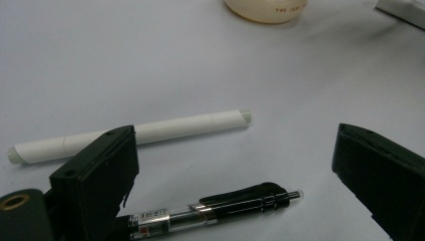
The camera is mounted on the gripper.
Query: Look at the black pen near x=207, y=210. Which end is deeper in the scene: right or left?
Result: right
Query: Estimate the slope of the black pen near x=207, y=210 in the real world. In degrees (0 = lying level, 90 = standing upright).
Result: 2 deg
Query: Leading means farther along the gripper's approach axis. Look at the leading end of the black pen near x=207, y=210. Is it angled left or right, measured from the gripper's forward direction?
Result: right
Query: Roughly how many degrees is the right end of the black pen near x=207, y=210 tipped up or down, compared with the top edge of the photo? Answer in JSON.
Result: {"direction": "up", "degrees": 13}
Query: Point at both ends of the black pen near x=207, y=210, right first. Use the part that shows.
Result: x=300, y=188 and x=106, y=234
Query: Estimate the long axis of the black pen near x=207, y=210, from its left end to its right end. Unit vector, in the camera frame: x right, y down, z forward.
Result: x=0.96, y=-0.13, z=0.24
